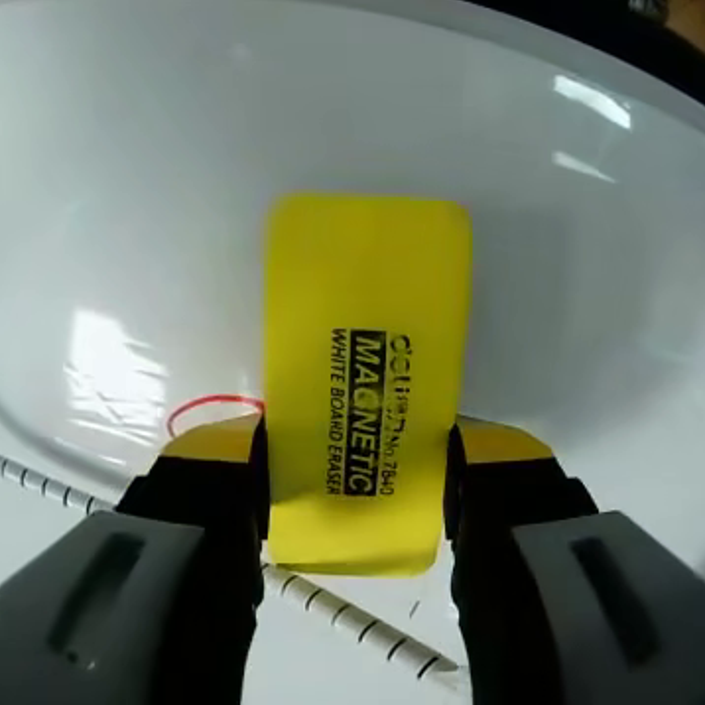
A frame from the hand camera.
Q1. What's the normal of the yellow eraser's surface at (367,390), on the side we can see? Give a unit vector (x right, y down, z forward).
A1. (0.00, 0.22, -0.98)

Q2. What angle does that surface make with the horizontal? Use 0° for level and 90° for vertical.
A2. 4 degrees

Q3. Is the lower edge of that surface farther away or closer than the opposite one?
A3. farther away

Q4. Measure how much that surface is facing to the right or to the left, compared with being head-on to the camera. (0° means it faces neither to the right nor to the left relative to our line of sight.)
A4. 2 degrees right

